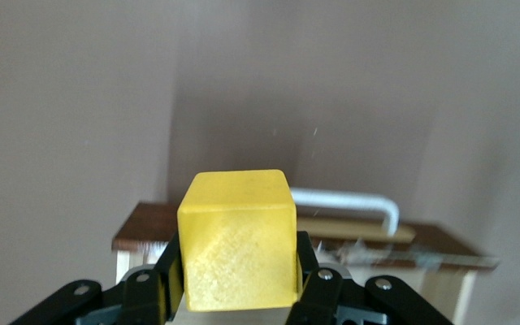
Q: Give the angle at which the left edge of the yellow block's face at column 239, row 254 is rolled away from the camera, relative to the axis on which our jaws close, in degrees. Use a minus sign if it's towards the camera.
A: -1
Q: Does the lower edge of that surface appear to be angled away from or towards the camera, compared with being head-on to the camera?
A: away
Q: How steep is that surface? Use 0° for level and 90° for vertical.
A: 8 degrees
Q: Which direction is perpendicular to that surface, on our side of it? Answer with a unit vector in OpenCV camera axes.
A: x=0.02, y=0.21, z=-0.98
